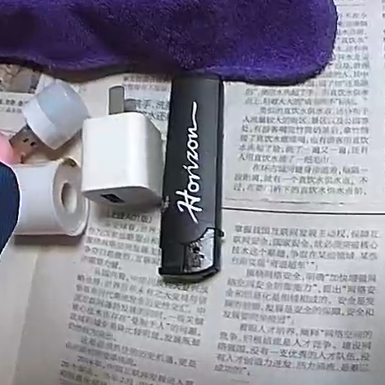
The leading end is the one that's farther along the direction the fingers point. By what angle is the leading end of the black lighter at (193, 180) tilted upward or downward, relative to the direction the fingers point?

42 degrees upward.

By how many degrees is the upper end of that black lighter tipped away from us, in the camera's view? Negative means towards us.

16

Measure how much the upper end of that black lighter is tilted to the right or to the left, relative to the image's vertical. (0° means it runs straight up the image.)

2 degrees to the right.

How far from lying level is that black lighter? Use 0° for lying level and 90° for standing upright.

1 degree.

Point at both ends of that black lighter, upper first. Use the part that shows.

(196, 76) and (190, 284)

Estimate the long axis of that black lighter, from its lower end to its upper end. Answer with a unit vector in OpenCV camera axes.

x=0.03, y=-0.97, z=0.25

